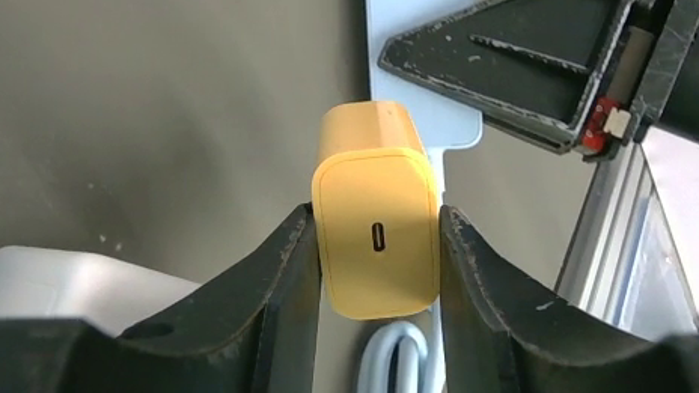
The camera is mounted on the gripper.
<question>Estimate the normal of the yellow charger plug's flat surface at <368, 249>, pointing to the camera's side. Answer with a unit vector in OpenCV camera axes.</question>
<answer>(0.00, 0.40, -0.92)</answer>
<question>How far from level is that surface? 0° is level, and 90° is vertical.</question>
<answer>52 degrees.</answer>
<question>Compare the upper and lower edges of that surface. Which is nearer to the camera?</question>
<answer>Upper.</answer>
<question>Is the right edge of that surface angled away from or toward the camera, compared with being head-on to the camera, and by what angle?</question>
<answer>Away by 2 degrees.</answer>
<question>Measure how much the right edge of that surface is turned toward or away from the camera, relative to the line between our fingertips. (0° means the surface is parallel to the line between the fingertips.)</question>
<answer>Away by 3 degrees.</answer>
